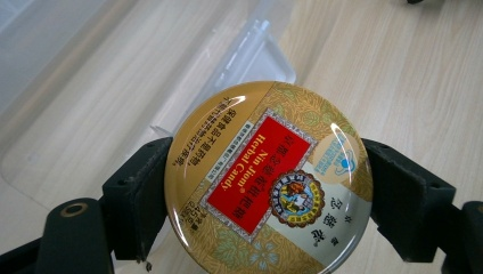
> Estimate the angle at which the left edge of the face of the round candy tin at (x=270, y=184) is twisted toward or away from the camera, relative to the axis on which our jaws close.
0°
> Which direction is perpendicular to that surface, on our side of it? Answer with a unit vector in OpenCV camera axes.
(0.00, -0.19, -0.98)
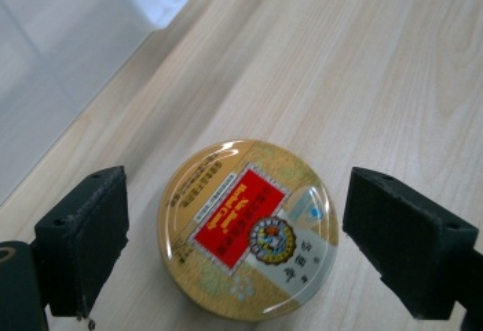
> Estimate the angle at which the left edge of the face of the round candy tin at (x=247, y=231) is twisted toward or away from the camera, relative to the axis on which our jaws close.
0°
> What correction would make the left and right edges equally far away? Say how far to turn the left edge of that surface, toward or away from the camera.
Turn it away from the camera by 7°
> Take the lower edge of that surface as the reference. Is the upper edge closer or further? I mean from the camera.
Further
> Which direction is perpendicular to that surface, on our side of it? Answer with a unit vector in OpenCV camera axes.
(0.10, -0.36, -0.93)
